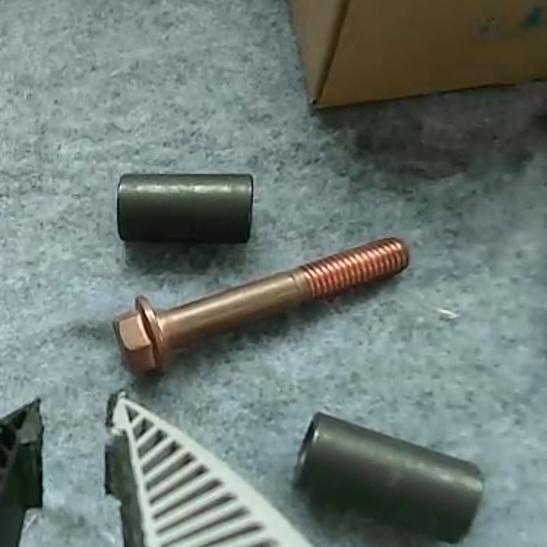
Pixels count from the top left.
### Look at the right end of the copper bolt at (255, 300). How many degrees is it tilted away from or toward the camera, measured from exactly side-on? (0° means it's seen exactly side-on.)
20 deg away

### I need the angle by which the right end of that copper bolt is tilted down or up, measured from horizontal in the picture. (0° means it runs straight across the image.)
19 deg up

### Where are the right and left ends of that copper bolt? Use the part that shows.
(407, 249) and (119, 346)

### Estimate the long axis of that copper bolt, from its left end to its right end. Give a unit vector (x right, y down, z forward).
x=0.88, y=-0.30, z=0.36

